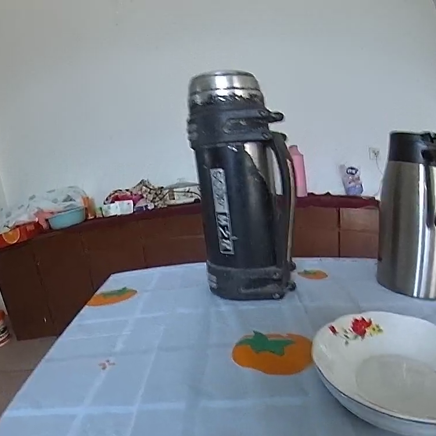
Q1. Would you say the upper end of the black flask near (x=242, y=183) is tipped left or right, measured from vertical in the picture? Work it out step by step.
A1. Ends: upper (x=222, y=70); lower (x=255, y=300)
Result: Left.

